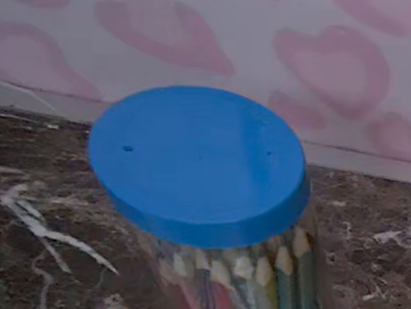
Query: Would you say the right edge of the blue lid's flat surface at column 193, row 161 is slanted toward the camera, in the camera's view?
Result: Yes.
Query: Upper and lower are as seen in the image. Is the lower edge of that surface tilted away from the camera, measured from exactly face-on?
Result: No.
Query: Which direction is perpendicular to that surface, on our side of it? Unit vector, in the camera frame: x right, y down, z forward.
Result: x=-0.17, y=-0.66, z=-0.73
